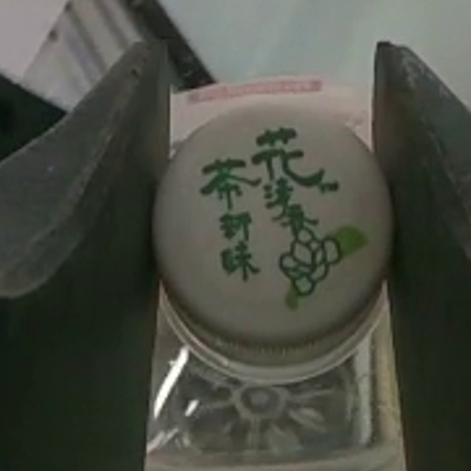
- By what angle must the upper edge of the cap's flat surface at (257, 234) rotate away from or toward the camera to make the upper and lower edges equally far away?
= Turn it 11° toward the camera
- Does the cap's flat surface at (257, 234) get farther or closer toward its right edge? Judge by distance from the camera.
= Closer
